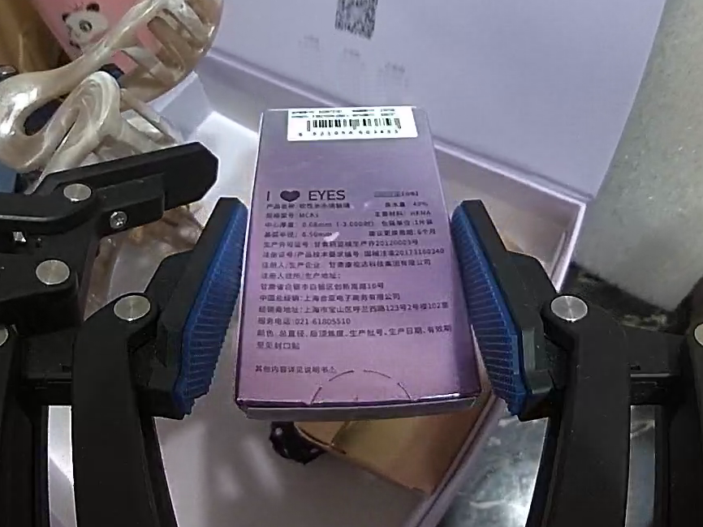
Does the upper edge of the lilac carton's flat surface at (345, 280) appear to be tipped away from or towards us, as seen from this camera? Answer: Away
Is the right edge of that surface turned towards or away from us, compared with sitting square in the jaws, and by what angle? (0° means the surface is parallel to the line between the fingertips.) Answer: 1° towards
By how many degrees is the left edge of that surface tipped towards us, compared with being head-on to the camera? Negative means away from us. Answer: -1
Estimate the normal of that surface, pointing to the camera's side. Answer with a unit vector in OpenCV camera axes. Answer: (-0.01, -0.47, -0.88)
